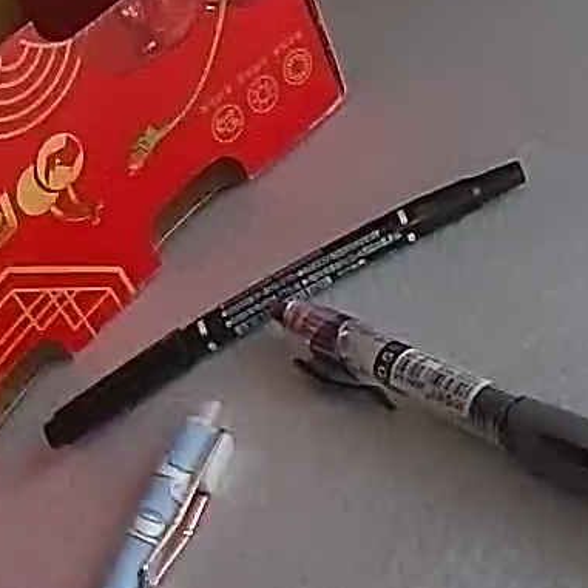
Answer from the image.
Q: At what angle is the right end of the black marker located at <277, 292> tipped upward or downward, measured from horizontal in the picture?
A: Upward by 30°.
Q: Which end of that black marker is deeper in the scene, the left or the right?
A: The left end.
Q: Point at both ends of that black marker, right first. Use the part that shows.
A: <522, 168> and <47, 440>
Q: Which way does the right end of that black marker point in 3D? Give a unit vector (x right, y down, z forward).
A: [0.88, -0.45, -0.12]
